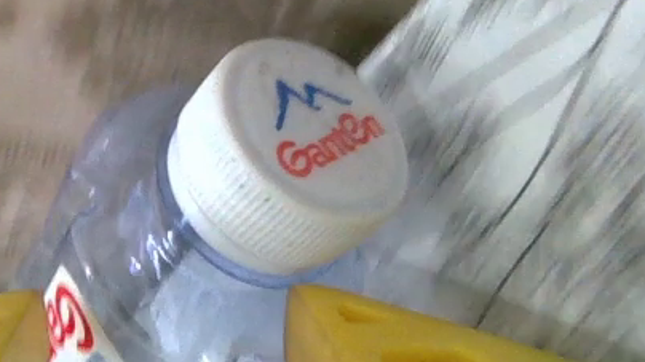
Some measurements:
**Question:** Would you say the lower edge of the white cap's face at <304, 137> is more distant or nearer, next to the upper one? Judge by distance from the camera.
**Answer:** nearer

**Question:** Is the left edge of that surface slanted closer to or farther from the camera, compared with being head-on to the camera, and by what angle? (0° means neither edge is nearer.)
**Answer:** closer by 30 degrees

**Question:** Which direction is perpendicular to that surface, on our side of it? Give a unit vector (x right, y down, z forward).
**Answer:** [0.47, -0.41, -0.78]

